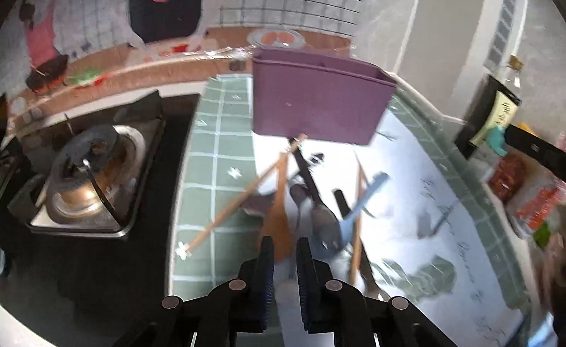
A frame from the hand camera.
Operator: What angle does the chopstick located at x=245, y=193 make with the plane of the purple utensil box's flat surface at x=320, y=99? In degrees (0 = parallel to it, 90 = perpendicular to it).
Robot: 58 degrees.
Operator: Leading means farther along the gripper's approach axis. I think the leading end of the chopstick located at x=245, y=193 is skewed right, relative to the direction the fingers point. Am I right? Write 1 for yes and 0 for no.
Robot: 1
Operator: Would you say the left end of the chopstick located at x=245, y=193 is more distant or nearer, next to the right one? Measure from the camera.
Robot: Nearer.
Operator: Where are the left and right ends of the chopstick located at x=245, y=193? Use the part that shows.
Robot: x=186, y=252 and x=306, y=136
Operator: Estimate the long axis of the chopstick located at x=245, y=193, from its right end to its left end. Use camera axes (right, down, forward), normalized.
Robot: x=-0.54, y=0.55, z=-0.64
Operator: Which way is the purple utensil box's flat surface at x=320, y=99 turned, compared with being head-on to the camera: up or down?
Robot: Down.
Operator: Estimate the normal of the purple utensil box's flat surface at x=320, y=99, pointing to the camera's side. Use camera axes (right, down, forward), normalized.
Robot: x=-0.01, y=0.74, z=-0.67
